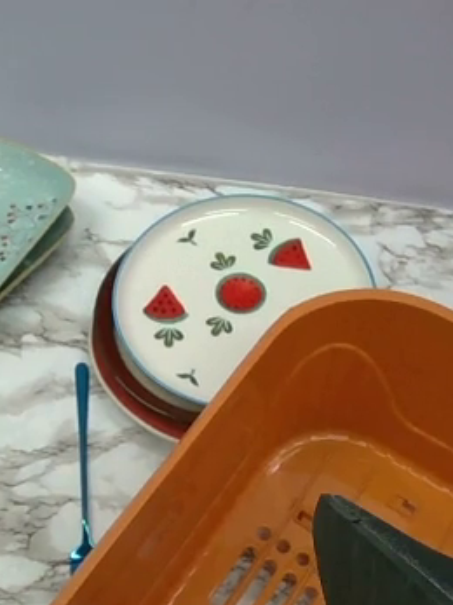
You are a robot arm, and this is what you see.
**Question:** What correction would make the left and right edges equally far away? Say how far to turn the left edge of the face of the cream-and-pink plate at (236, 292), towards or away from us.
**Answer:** Turn it away from us by 1°

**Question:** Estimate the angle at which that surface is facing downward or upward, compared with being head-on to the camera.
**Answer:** Upward by 35°

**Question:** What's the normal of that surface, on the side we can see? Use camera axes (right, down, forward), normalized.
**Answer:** x=0.00, y=-0.56, z=-0.83

